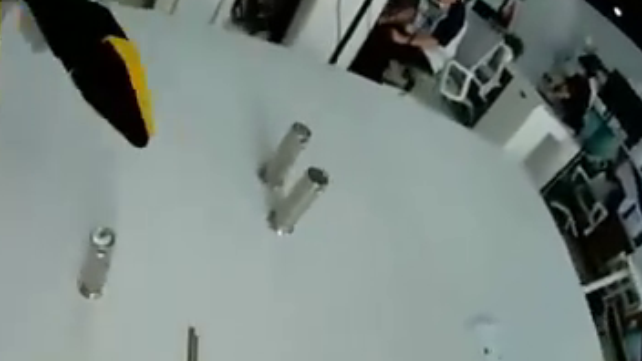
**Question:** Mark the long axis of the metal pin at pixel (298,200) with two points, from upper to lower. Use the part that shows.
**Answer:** (322,170) and (273,230)

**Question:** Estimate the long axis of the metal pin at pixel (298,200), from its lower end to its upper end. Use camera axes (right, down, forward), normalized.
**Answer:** (0.53, -0.63, -0.56)

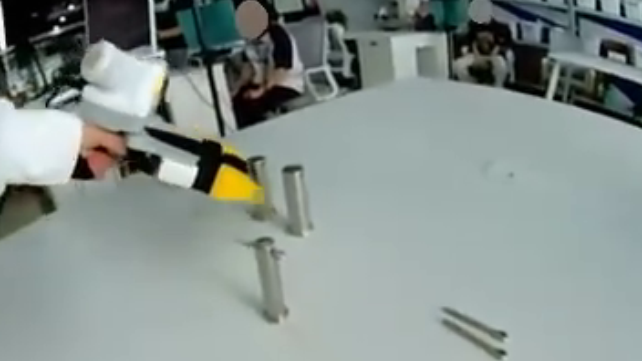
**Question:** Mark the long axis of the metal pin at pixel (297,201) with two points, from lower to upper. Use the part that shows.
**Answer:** (302,236) and (291,166)

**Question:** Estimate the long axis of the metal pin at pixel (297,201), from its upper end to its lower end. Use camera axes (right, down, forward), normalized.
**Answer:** (0.10, 0.91, 0.40)

